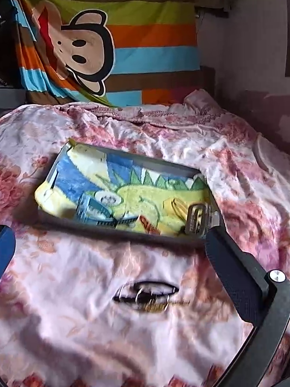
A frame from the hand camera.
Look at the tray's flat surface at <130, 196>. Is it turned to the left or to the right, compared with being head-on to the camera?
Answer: Right
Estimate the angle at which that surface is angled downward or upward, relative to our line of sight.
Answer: Up by 50°
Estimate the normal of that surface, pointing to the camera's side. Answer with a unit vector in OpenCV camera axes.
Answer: x=0.28, y=-0.75, z=-0.60
